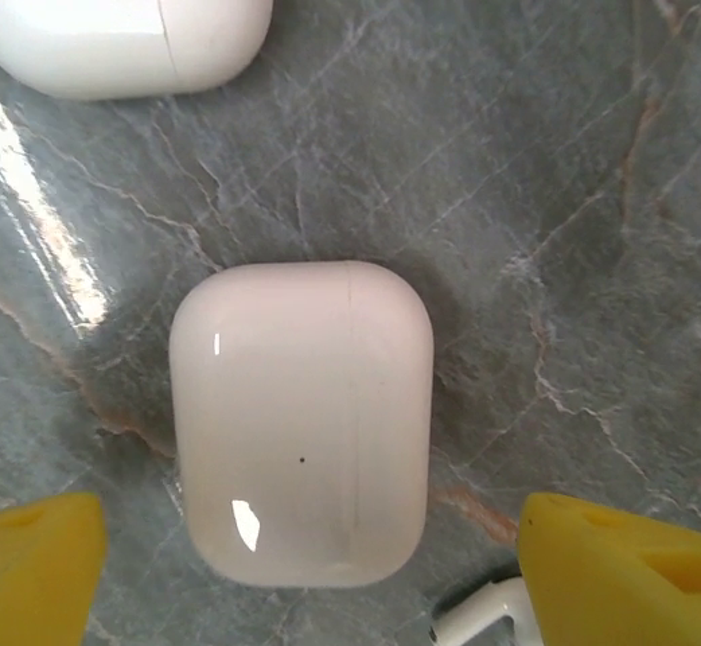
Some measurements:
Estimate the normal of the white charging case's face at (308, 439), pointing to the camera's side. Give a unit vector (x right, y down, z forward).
(0.09, 0.21, -0.97)
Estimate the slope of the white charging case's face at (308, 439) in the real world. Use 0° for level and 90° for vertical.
2 degrees.
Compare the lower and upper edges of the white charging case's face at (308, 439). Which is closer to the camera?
Upper.
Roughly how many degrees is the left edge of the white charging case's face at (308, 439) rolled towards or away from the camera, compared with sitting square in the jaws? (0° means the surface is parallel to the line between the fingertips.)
1 degree towards.
